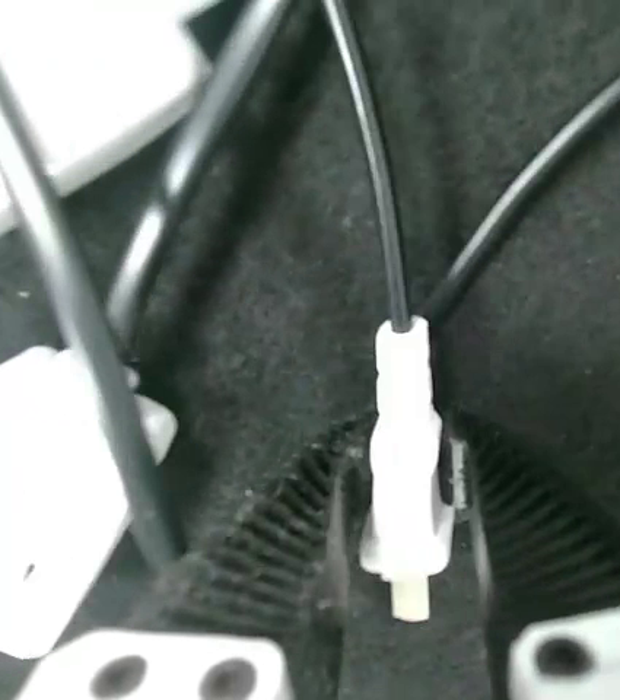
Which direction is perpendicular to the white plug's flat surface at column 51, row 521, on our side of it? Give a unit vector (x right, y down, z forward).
[-0.15, 0.26, -0.95]
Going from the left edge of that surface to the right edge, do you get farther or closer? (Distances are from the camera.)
Closer
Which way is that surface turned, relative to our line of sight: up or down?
Down
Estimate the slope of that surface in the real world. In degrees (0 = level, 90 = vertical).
10°
